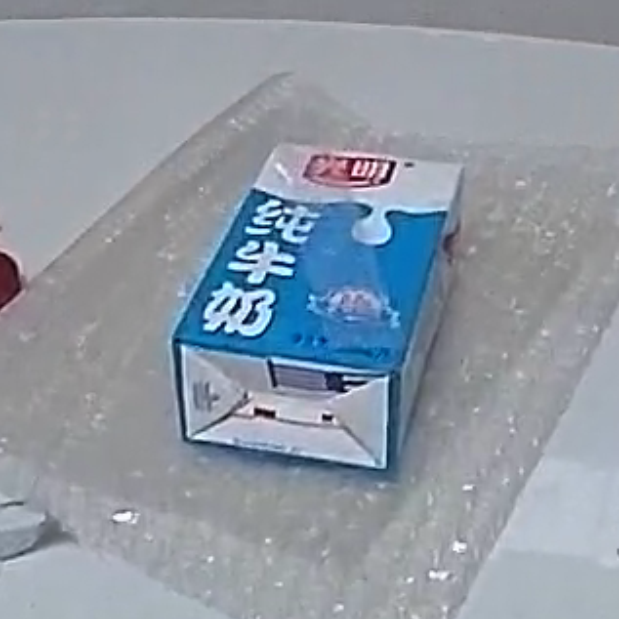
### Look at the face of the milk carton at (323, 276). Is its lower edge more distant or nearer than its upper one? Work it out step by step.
Normal (right, down, forward): (-0.01, -0.78, -0.62)
Result: nearer

